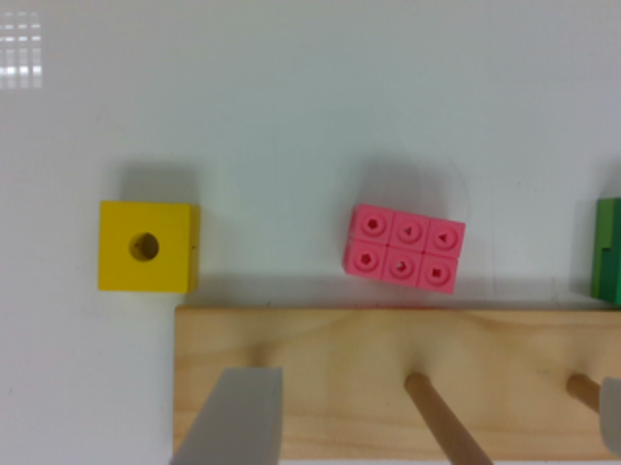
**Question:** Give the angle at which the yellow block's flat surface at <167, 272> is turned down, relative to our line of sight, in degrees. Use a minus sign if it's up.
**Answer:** 4

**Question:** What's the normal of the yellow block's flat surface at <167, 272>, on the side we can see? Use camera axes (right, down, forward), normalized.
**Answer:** (-0.01, 0.01, -1.00)

